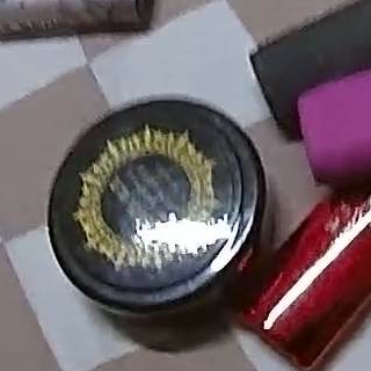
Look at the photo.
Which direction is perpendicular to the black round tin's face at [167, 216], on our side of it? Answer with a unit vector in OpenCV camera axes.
x=-0.25, y=-0.34, z=-0.91
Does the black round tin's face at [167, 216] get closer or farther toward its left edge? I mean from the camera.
farther
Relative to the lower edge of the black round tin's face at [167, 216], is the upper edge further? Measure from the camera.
yes
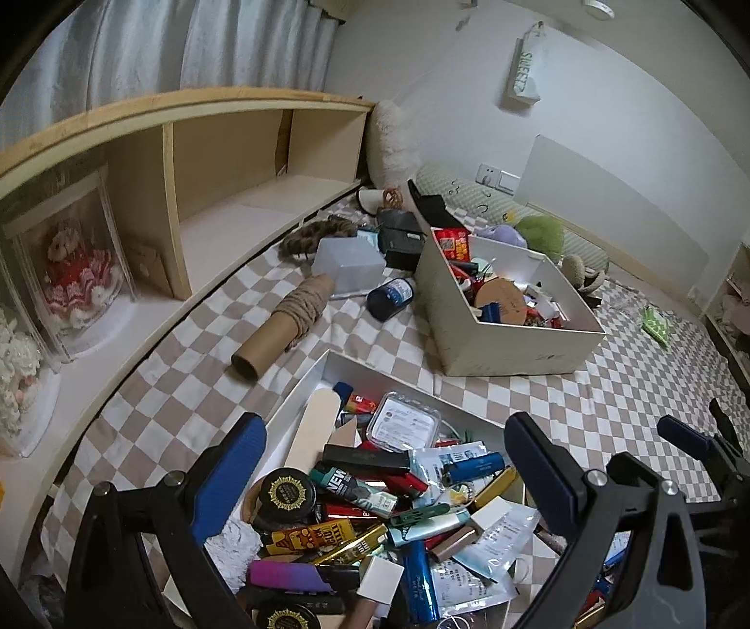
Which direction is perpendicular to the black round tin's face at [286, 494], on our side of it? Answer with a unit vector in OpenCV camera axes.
x=0.23, y=-0.74, z=-0.63
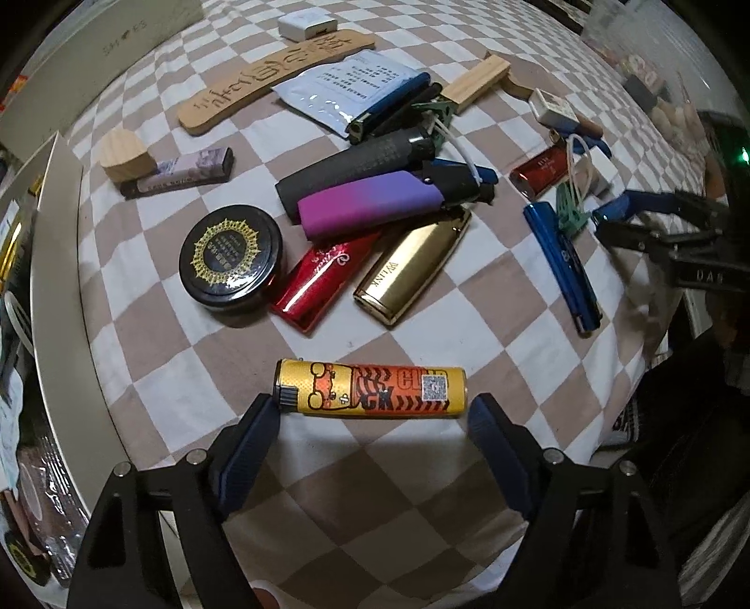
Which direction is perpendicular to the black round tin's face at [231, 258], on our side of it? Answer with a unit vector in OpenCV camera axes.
x=0.15, y=-0.22, z=-0.96
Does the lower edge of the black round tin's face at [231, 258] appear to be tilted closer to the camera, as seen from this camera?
yes
